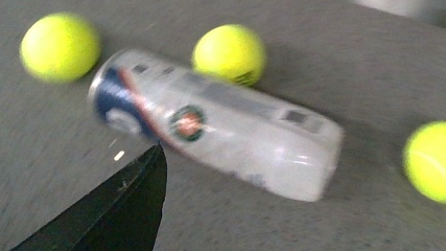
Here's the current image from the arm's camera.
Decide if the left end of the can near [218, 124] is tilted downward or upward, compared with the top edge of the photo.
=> up
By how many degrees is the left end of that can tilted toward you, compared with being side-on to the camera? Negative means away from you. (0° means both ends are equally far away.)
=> -25
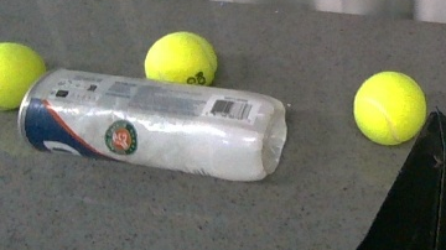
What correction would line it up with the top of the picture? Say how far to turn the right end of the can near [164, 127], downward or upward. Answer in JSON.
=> {"turn": "up", "degrees": 10}
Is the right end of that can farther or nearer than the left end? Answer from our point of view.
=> nearer
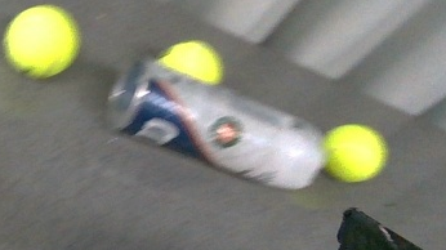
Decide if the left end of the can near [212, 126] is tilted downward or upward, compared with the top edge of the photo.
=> up
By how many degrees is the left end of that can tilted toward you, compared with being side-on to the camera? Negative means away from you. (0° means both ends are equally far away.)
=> 30
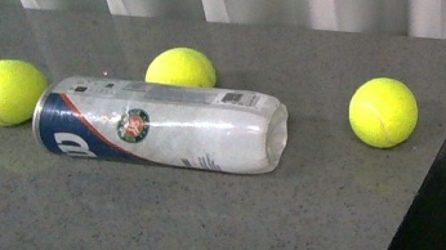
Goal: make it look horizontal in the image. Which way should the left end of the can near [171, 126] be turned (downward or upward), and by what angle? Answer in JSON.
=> {"turn": "down", "degrees": 5}
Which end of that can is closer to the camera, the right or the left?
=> right
